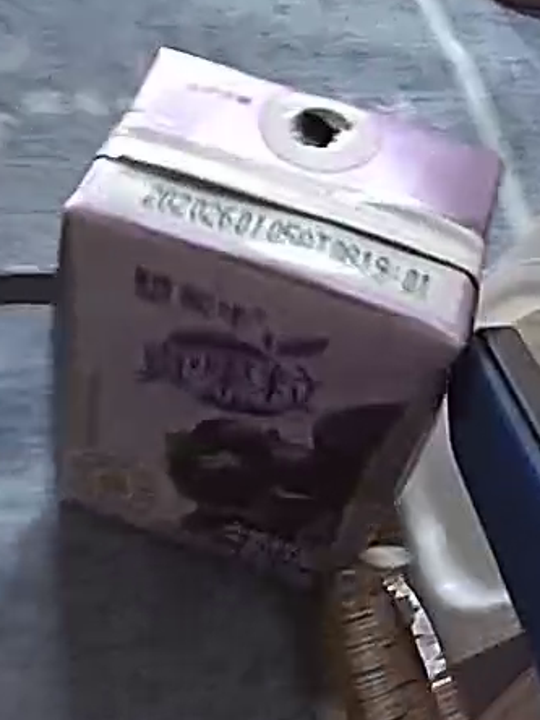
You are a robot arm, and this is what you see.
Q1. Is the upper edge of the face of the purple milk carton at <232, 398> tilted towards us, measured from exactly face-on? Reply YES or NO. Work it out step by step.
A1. Normal (right, down, forward): [-0.21, 0.74, -0.64]
Result: YES

